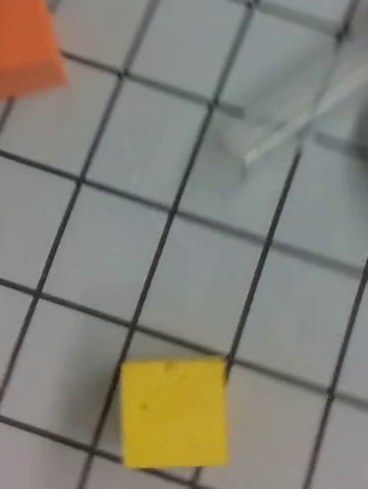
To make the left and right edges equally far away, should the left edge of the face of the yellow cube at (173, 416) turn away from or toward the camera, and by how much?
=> turn it 5° toward the camera
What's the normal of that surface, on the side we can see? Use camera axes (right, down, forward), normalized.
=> [-0.08, -0.13, -0.99]
